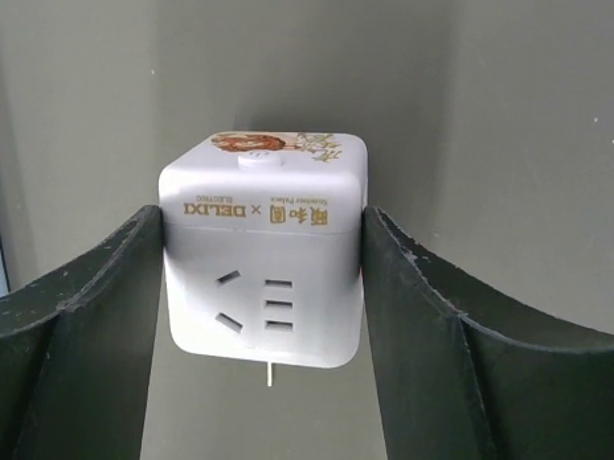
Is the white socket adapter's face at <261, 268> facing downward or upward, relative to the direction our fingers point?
Upward
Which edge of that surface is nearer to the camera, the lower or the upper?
The upper edge
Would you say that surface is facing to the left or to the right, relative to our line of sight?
To the left
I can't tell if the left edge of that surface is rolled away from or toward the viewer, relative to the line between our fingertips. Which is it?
Away from the viewer
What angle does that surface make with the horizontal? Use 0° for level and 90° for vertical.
7 degrees
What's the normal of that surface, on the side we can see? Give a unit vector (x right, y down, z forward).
x=-0.14, y=0.38, z=-0.92
